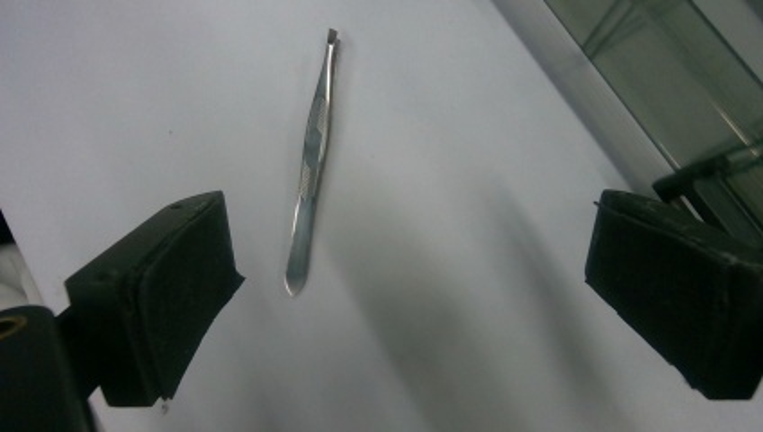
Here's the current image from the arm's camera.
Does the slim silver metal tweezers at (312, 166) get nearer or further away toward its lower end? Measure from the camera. Nearer.
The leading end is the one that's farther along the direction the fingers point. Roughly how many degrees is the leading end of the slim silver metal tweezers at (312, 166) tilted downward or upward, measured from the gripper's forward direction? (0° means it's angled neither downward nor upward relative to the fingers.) 67° up.
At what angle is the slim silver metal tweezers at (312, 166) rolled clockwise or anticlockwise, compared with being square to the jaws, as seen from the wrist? 8° clockwise.
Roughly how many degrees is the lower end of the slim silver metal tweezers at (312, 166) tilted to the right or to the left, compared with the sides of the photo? 9° left.
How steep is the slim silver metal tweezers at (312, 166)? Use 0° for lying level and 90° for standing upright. 0°.
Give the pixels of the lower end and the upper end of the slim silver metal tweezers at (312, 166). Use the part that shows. (293, 296) and (333, 29)
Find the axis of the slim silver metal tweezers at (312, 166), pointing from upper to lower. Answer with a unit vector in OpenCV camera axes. x=-0.13, y=0.99, z=-0.08
